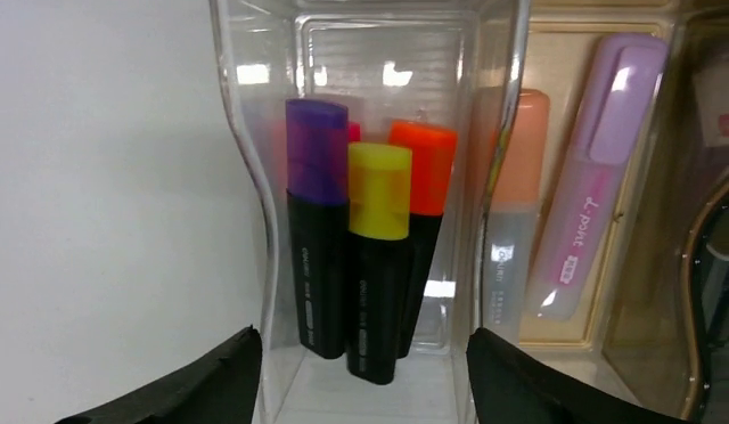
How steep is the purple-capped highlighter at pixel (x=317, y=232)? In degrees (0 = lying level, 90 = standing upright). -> 3 degrees
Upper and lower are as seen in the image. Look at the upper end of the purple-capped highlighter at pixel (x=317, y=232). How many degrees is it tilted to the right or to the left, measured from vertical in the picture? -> 1 degree left
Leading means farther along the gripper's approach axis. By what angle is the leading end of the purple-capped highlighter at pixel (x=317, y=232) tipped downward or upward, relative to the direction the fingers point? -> 69 degrees up
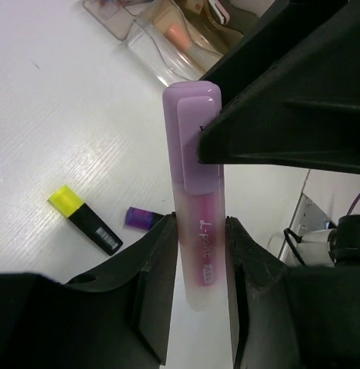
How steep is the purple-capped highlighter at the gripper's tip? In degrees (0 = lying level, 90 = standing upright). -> 33 degrees
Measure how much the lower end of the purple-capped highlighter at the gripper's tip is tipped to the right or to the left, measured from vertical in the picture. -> 7 degrees right
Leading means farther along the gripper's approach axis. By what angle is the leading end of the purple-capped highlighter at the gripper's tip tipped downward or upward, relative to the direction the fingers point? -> 70 degrees up
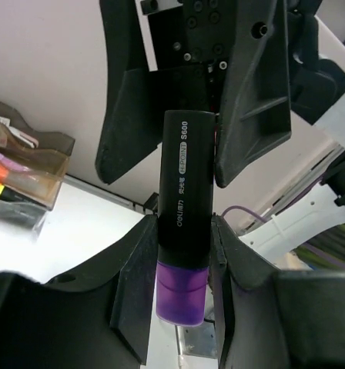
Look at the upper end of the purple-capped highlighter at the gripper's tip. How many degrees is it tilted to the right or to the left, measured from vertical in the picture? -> 3 degrees right
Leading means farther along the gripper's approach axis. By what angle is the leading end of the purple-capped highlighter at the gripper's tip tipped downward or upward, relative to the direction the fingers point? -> 46 degrees up
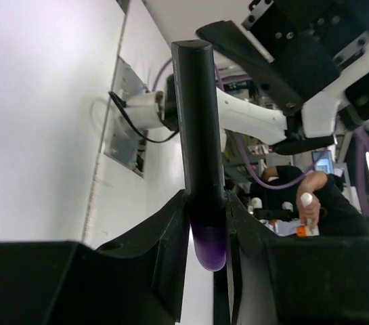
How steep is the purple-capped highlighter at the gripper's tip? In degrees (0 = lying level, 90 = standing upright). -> 8 degrees
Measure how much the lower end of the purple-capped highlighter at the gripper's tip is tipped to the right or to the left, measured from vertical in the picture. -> 5 degrees right
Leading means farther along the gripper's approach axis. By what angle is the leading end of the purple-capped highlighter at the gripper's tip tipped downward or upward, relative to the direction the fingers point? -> 64 degrees up
